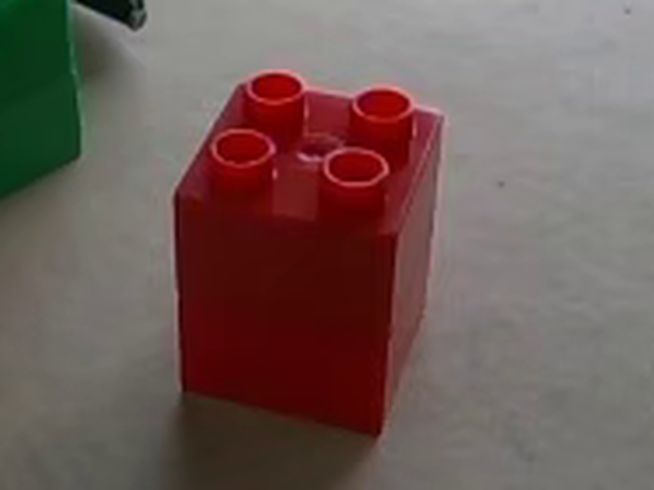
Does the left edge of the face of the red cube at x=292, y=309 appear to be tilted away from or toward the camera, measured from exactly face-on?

Away.

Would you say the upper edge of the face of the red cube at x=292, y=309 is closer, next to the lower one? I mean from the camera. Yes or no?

Yes.

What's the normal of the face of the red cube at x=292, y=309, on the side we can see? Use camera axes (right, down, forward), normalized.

(-0.27, 0.63, -0.73)

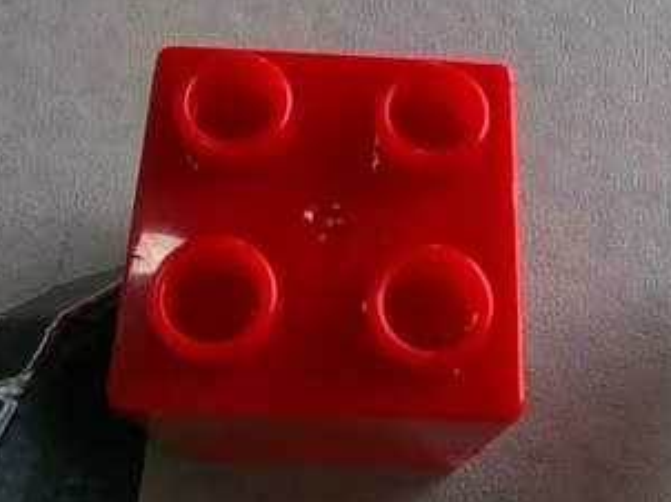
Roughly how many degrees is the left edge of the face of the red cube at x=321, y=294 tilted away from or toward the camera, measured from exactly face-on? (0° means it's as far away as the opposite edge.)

Away by 2°.

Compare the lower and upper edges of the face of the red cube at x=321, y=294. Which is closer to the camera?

Lower.

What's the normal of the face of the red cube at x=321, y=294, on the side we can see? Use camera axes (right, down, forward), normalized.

(-0.02, -0.29, -0.96)

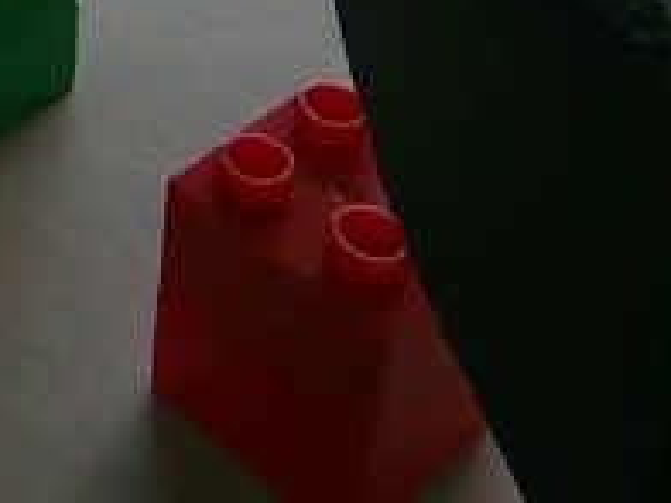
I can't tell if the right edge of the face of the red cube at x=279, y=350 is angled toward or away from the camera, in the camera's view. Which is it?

Toward.

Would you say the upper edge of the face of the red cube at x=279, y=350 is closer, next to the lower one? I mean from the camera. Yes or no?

Yes.

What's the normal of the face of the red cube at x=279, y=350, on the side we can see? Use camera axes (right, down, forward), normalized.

(-0.55, 0.52, -0.65)

